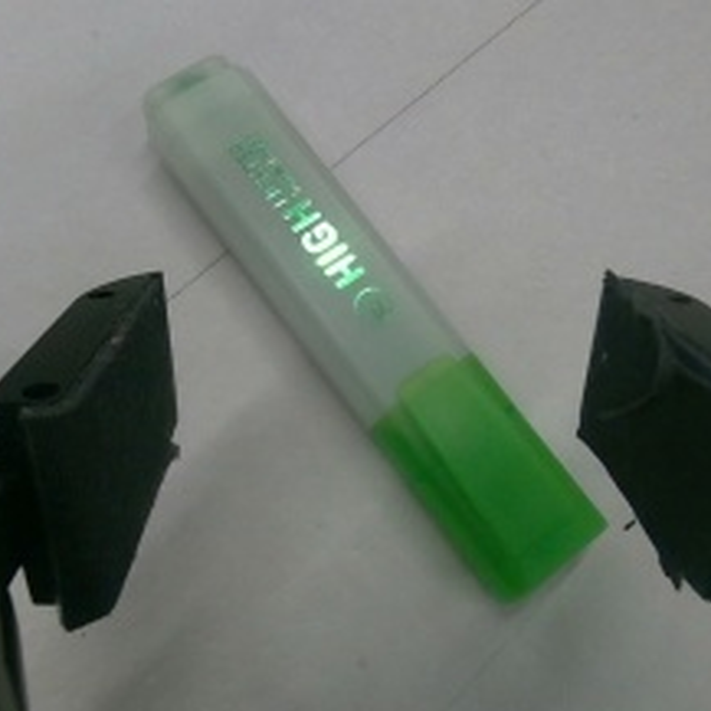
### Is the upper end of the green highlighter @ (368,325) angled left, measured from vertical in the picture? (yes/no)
Yes

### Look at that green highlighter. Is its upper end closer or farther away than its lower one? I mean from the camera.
Farther away

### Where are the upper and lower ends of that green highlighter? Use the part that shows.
(179,67) and (550,576)

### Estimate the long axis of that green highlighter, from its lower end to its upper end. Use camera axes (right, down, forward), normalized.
x=-0.56, y=-0.79, z=0.24

